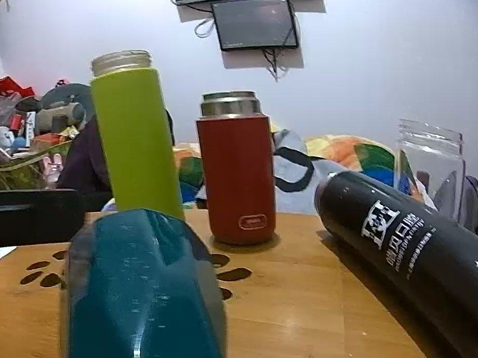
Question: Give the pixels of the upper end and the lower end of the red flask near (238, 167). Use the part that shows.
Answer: (227, 92) and (244, 244)

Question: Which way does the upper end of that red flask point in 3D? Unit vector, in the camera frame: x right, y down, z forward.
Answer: [-0.07, -0.98, -0.17]

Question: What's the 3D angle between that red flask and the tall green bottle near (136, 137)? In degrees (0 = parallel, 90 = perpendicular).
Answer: 4 degrees

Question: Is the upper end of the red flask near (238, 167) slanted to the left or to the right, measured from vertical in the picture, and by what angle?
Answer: 6 degrees to the left

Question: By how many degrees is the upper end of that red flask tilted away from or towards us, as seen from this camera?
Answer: 8 degrees towards us

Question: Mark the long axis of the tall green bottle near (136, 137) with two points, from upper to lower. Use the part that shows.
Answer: (116, 52) and (155, 225)

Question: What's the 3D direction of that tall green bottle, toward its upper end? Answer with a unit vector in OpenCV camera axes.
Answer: [-0.08, -0.97, -0.23]

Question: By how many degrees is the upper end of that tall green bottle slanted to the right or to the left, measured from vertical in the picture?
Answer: 13 degrees to the left

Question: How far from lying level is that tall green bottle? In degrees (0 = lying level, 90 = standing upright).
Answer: 88 degrees

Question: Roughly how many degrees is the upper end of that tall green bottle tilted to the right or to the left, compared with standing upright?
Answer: 1 degree to the left

